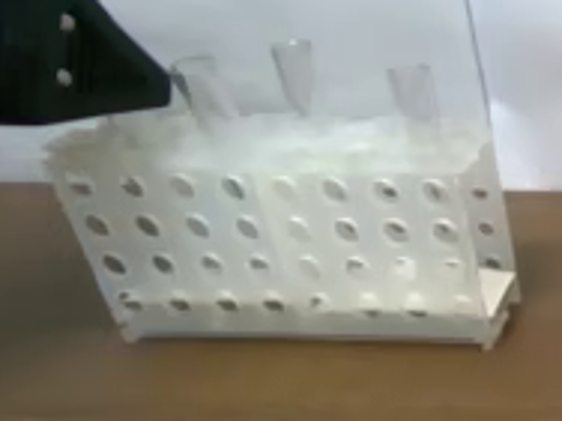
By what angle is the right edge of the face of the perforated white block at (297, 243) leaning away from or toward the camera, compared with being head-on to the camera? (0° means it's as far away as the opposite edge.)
toward by 30 degrees

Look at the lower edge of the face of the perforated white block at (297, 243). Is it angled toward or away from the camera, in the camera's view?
away

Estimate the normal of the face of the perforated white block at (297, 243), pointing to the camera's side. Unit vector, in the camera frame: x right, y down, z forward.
x=-0.46, y=0.40, z=-0.79

